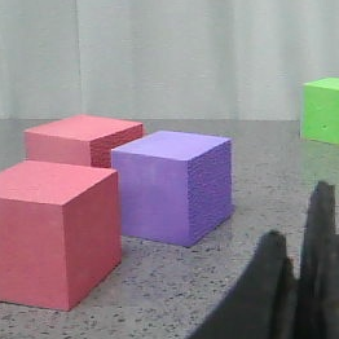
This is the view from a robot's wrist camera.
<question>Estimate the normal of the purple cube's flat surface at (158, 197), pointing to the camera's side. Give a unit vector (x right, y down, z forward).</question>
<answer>(-0.53, 0.28, -0.80)</answer>
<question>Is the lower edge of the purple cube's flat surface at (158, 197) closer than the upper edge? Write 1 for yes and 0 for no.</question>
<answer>0</answer>
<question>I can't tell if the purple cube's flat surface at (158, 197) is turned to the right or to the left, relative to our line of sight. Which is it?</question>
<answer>to the left</answer>
